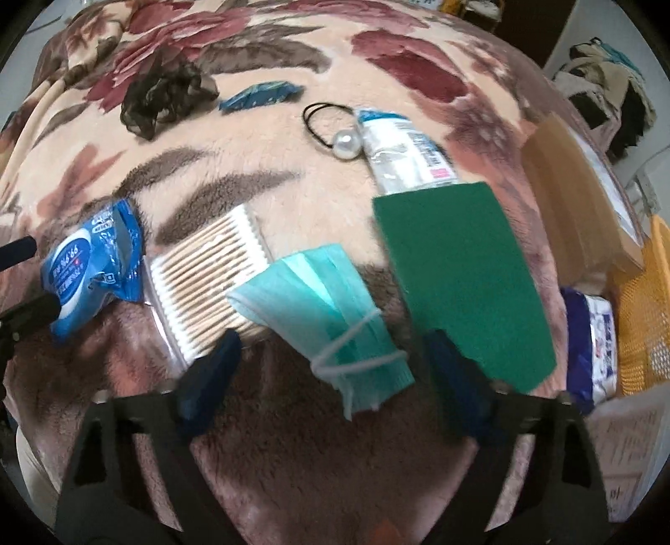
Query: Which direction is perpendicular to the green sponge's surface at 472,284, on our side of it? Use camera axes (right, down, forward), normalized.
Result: (0.05, -0.28, -0.96)
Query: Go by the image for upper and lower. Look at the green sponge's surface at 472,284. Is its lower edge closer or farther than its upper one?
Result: Closer
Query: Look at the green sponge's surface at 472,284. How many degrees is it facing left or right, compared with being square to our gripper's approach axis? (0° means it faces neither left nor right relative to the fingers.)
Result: Right by 2°
